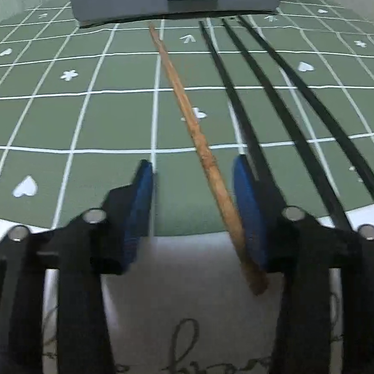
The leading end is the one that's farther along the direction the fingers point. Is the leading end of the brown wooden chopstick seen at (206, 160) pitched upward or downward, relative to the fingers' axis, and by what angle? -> Up by 28 degrees
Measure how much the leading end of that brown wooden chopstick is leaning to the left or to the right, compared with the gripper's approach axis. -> Left by 18 degrees
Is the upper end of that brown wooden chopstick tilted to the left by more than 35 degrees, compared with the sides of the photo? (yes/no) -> No
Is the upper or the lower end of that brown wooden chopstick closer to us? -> Lower
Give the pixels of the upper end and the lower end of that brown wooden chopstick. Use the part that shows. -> (152, 23) and (261, 293)
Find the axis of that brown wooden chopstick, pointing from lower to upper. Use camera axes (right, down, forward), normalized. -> x=-0.27, y=-0.84, z=0.46
